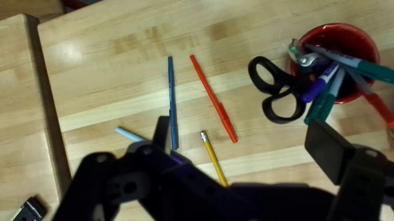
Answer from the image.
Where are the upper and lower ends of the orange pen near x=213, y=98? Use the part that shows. x=190, y=55 and x=237, y=142
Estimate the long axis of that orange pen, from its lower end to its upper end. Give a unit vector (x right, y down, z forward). [-0.47, -0.88, 0.03]
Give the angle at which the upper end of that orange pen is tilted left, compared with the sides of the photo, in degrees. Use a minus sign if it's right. 28
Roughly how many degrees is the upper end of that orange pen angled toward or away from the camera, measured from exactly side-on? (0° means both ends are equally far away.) 2° away from the camera.
